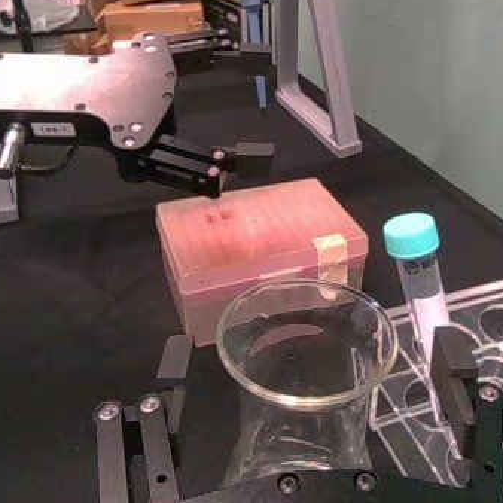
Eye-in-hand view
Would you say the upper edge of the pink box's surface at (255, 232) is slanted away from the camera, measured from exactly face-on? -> yep
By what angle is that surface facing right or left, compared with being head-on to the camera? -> 1° left
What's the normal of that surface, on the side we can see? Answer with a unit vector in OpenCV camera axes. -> [-0.02, -0.79, -0.62]
